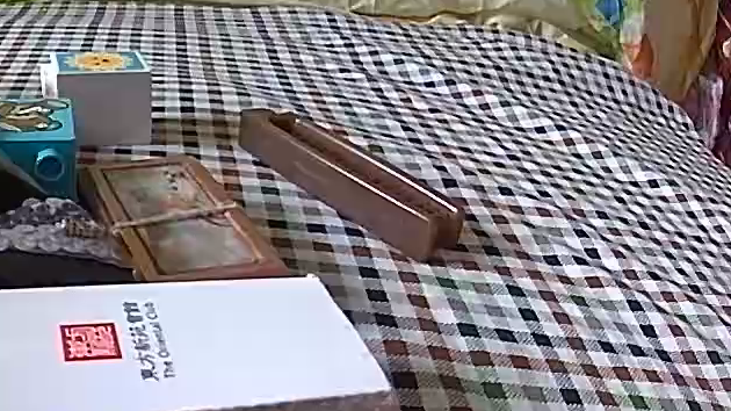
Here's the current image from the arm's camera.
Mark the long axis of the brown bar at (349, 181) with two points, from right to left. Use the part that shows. (455, 248) and (238, 119)
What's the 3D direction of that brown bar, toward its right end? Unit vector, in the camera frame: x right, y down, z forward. [0.72, 0.41, -0.55]
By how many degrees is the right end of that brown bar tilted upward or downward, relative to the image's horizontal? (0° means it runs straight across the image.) 31° down
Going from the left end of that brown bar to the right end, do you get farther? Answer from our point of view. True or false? false
